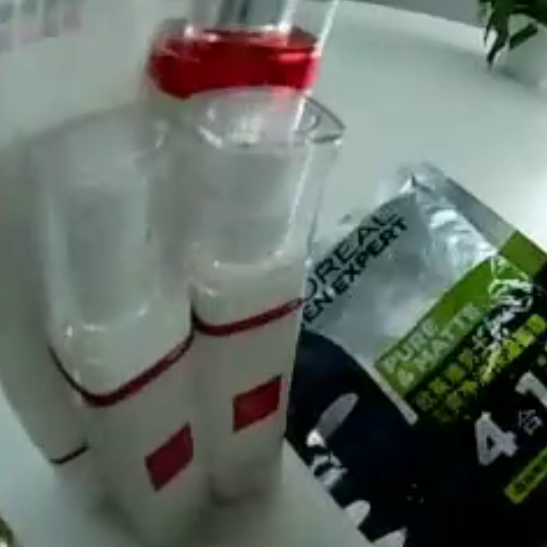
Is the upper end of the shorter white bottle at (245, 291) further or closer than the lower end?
Closer
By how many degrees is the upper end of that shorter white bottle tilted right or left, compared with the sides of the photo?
Right by 3 deg
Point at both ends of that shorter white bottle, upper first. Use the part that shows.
(275, 89) and (250, 495)
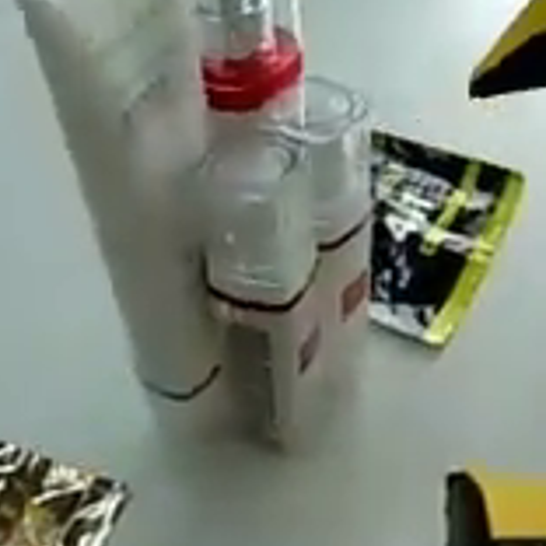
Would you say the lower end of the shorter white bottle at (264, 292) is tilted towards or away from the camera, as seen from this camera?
Away
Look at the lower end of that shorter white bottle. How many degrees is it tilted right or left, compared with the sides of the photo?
Right by 5 deg
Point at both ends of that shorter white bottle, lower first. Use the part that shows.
(277, 448) and (247, 137)
